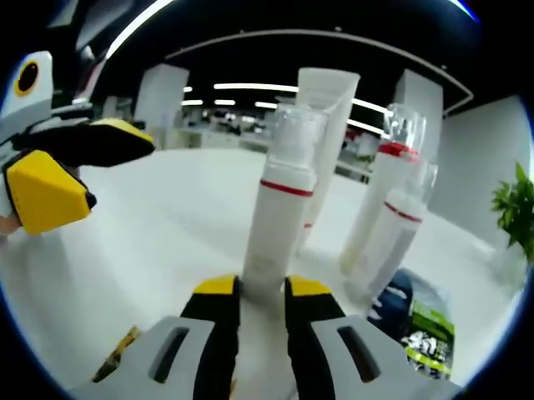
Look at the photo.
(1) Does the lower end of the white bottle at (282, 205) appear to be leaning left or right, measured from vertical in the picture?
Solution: left
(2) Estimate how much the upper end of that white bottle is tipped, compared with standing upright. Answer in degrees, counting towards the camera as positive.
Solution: -2
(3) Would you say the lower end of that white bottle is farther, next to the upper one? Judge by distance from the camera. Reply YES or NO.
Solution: YES
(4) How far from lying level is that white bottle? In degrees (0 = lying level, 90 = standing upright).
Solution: 88 deg
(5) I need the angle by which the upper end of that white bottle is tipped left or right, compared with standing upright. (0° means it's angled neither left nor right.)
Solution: left by 1 deg
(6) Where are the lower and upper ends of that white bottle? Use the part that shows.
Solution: (258, 302) and (302, 107)
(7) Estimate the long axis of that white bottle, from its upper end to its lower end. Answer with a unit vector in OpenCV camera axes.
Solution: [-0.18, 0.93, 0.31]
